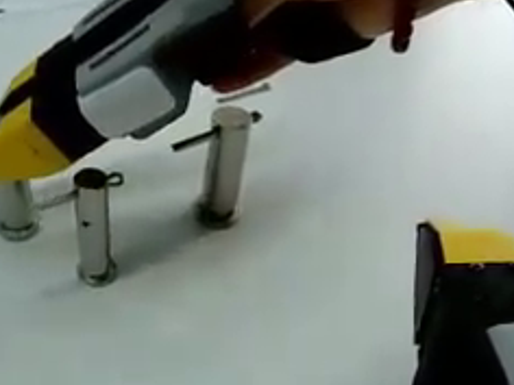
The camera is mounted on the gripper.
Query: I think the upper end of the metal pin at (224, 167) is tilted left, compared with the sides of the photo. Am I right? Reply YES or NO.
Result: NO
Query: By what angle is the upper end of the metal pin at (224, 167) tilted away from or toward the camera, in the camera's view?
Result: 41° toward.
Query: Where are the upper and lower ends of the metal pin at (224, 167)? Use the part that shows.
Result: (234, 107) and (213, 227)
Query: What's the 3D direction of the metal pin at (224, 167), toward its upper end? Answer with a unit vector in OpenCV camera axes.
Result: (0.16, -0.72, -0.67)
